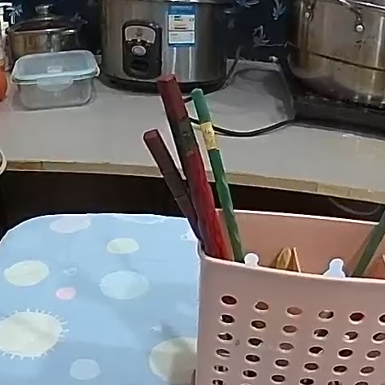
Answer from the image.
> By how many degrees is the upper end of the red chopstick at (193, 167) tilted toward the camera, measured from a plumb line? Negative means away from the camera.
7
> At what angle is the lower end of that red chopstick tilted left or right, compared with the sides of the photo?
right by 17°
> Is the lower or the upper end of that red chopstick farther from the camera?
the lower end
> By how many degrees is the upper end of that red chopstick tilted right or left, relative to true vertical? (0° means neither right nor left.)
left by 16°
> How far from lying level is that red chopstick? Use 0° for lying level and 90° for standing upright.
73°
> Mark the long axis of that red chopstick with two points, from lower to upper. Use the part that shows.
(220, 262) and (163, 74)
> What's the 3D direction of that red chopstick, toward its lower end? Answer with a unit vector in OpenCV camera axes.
[0.24, 0.81, 0.53]
